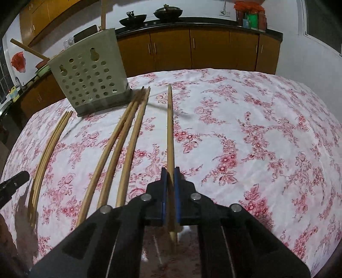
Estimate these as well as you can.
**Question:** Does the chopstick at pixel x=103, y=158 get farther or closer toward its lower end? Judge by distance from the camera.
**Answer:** closer

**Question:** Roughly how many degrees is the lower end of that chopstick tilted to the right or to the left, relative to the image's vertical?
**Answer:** 24 degrees to the left

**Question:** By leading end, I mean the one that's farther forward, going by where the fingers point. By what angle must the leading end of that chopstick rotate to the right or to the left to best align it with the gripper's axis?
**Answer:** turn it 11 degrees to the left

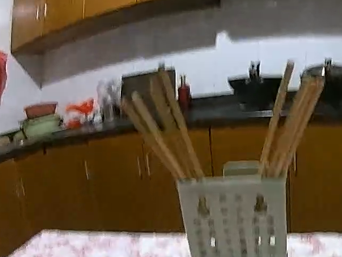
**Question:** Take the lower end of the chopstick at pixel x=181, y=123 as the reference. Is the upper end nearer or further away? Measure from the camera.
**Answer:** nearer

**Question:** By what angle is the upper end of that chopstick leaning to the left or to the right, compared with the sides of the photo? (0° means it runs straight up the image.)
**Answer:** 20 degrees to the left

